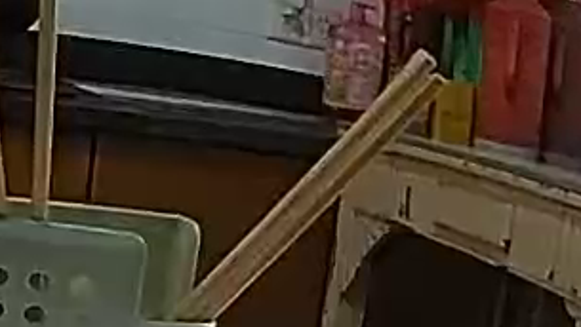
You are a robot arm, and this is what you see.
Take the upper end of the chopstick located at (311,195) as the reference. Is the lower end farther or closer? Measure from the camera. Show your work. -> Ends: lower (181,325); upper (437,64)
Axis, upper to lower (right, down, forward): x=-0.69, y=0.70, z=0.15
Result: farther
